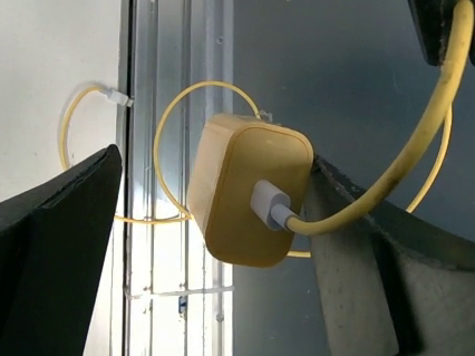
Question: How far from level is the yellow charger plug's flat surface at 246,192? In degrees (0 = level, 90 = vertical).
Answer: 16 degrees

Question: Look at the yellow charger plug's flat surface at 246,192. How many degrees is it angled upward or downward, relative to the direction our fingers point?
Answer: upward by 44 degrees

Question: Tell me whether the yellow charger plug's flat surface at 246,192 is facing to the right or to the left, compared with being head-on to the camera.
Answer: to the right

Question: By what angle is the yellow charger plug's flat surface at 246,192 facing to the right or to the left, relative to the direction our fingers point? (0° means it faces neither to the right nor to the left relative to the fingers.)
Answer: to the right by 14 degrees

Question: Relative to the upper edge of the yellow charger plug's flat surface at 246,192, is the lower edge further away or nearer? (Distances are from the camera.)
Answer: further away

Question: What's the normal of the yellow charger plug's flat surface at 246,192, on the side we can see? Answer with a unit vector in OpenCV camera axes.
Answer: [0.18, 0.26, -0.95]

